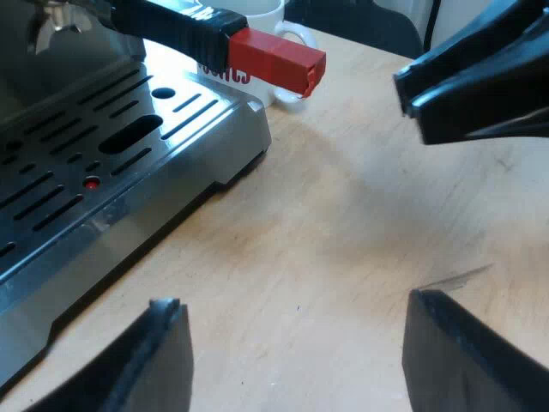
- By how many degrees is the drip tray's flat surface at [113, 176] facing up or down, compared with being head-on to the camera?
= Up by 52°.
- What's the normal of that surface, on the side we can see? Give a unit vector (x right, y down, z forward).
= (0.07, -0.74, -0.67)
